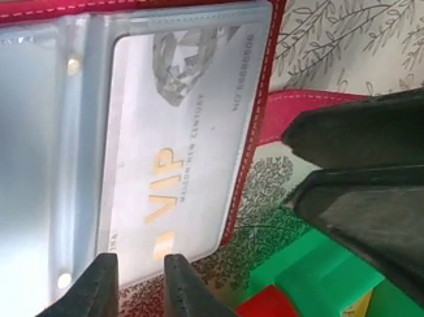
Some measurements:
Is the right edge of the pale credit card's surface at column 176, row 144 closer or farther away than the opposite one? Farther away.
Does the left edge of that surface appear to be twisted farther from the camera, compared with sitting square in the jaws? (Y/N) N
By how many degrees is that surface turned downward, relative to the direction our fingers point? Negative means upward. -12
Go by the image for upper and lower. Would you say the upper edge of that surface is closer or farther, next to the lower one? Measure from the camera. Closer.
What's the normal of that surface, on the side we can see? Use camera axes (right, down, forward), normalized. (0.66, 0.47, -0.59)
